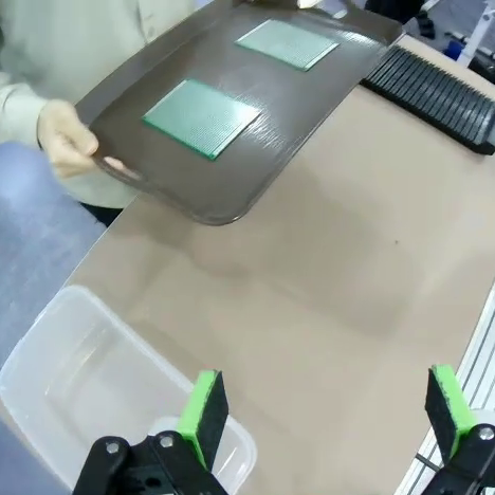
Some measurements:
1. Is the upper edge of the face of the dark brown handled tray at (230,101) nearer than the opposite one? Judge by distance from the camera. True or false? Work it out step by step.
Normal (right, down, forward): (-0.15, -0.44, -0.88)
Result: false
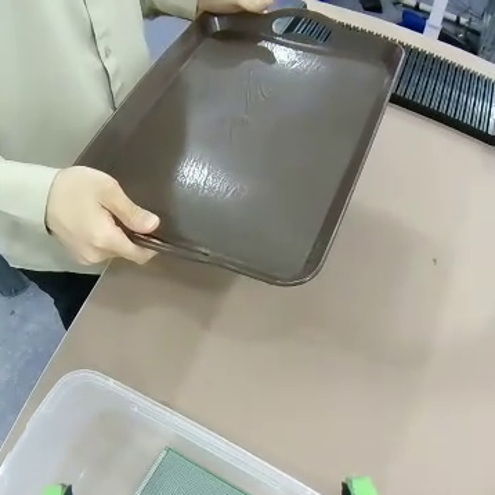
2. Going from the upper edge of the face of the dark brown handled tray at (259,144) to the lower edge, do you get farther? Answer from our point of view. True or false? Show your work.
Normal (right, down, forward): (-0.08, -0.52, -0.85)
Result: false
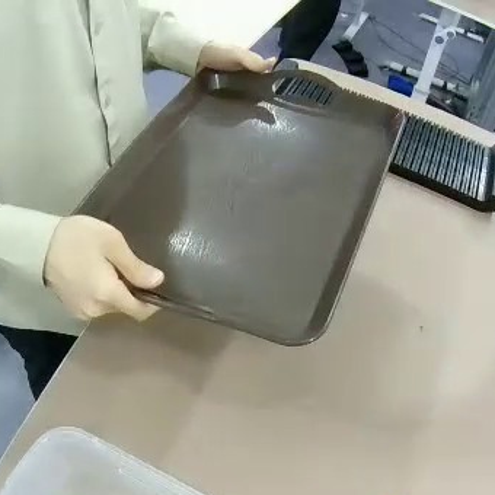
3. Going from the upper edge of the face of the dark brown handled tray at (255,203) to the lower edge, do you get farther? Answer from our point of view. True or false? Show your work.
Normal (right, down, forward): (-0.02, -0.64, -0.76)
Result: false
